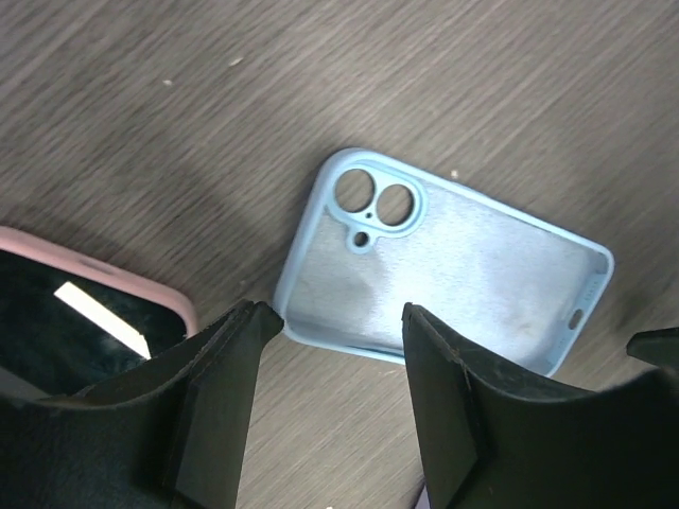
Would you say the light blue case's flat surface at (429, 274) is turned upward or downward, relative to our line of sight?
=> Downward
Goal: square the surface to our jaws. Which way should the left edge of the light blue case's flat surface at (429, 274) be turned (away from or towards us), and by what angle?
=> Turn it away from us by 18°
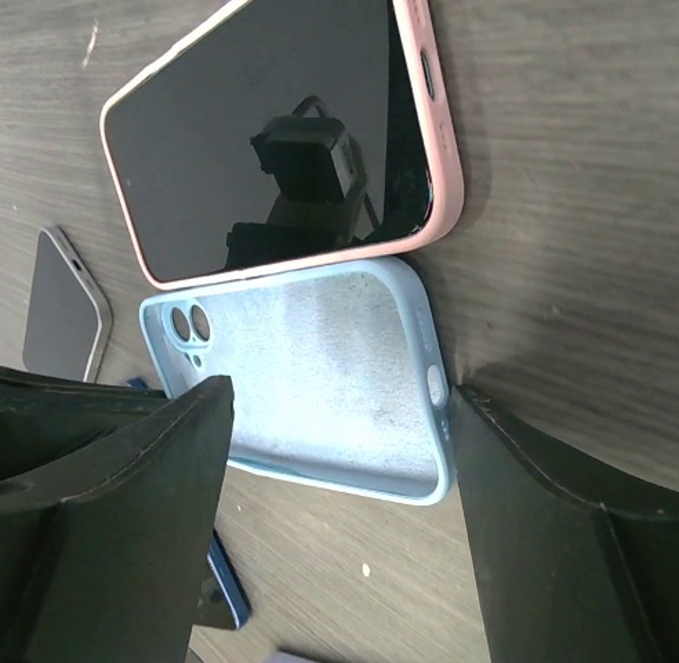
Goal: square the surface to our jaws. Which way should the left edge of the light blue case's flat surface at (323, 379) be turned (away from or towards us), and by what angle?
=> Turn it towards us by 40°
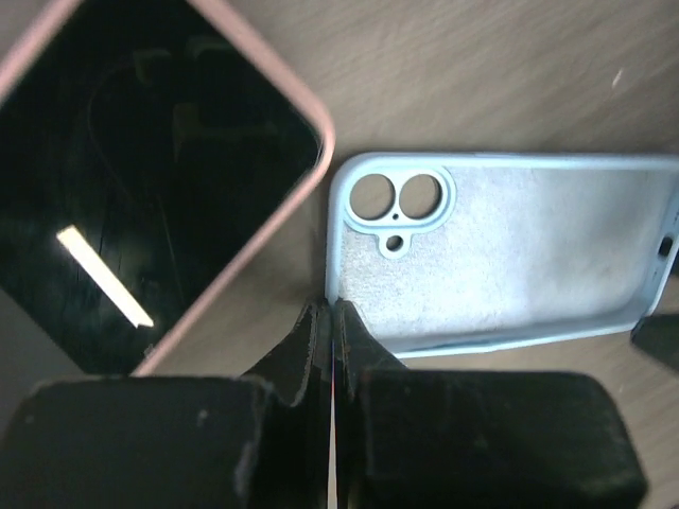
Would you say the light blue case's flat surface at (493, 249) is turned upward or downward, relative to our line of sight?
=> Downward
